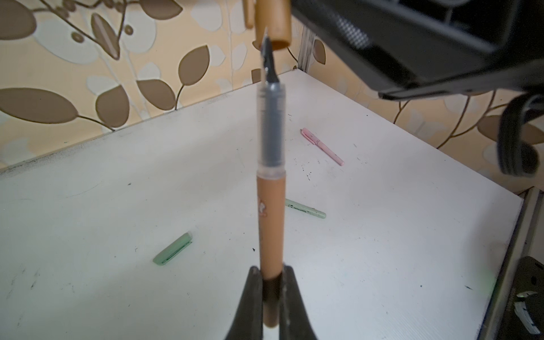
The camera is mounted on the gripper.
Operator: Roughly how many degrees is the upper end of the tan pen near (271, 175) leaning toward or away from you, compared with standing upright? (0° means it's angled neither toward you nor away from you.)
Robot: 32° away
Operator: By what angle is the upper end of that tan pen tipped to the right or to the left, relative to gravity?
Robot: 8° left
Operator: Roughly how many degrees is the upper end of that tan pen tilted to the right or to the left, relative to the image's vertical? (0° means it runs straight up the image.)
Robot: 1° left
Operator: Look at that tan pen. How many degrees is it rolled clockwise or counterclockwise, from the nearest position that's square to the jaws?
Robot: 1° CCW
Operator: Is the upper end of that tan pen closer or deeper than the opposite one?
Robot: closer
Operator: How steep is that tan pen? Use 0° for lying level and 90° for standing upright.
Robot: 58°
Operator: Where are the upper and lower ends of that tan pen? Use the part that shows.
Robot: (268, 31) and (274, 327)
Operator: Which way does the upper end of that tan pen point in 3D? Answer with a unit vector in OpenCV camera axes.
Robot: x=-0.02, y=-0.95, z=-0.30
